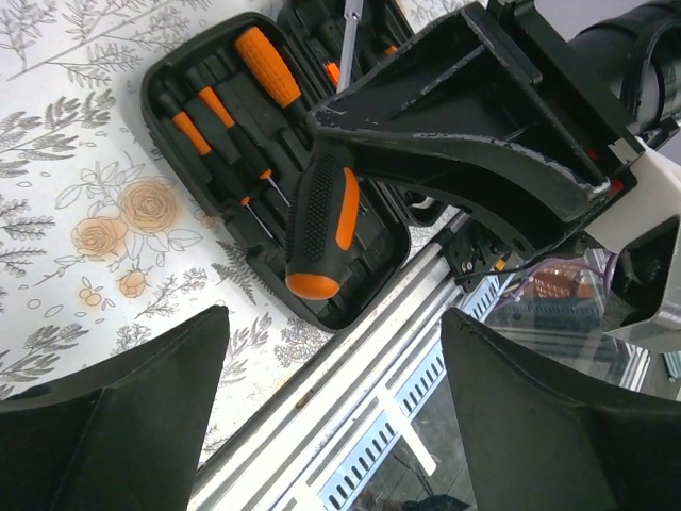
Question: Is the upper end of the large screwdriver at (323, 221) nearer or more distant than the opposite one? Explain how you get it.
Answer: Ends: upper (337, 141); lower (310, 299)
Axis, lower to upper (right, down, forward): x=0.14, y=-0.94, z=0.32
Result: more distant

